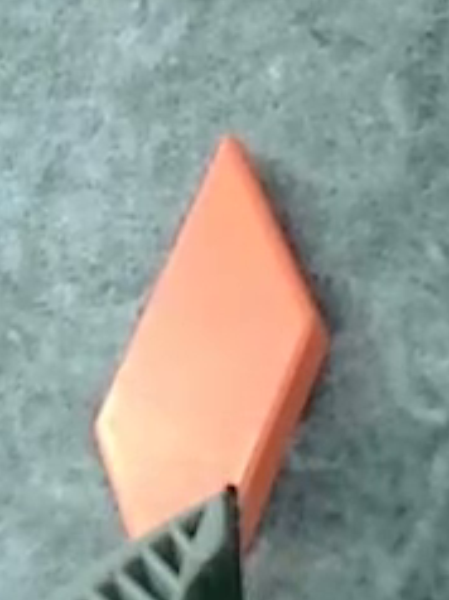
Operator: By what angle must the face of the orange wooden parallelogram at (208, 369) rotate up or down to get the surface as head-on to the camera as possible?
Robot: Turn it 17° down
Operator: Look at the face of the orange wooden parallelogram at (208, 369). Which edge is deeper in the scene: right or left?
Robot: Left
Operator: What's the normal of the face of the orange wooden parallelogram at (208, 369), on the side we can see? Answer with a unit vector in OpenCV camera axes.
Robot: [-0.35, -0.33, -0.87]
